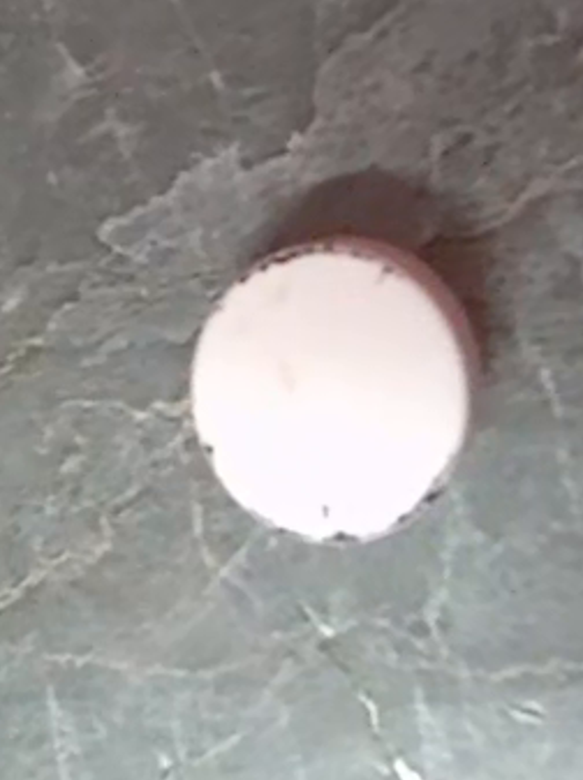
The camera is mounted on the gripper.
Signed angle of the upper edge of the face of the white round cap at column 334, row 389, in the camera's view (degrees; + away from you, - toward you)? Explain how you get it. Normal (right, down, forward): (-0.25, 0.15, -0.96)
Result: -9
